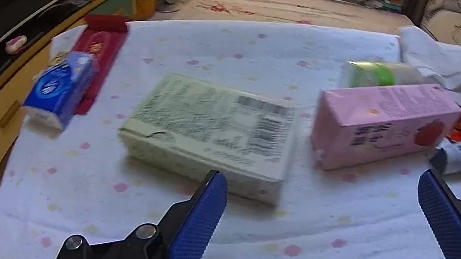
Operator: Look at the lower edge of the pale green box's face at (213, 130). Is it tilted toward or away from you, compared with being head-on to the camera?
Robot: Toward.
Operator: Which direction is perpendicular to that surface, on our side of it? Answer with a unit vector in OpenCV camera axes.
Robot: (-0.02, -0.68, -0.73)
